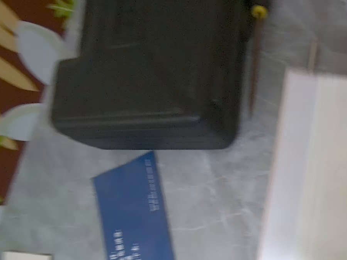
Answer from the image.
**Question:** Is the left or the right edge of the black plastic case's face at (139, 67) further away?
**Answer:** Left.

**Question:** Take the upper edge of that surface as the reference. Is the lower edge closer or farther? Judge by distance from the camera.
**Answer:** Closer.

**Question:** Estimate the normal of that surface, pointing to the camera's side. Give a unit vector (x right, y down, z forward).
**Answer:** [-0.60, -0.33, -0.73]

